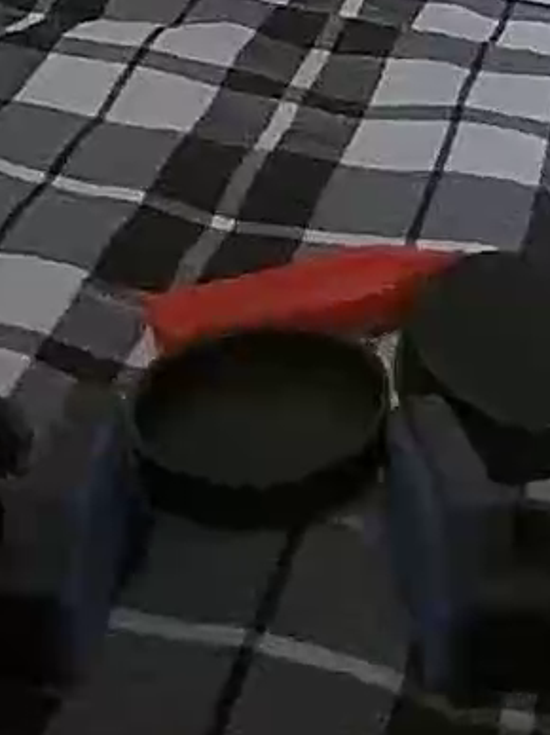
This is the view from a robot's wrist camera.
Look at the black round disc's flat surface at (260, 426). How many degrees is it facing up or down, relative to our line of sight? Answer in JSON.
{"direction": "up", "degrees": 24}
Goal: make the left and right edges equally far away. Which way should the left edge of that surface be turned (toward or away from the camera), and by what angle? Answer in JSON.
{"turn": "toward", "degrees": 5}
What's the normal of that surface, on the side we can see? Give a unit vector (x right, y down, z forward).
(-0.07, -0.44, -0.90)
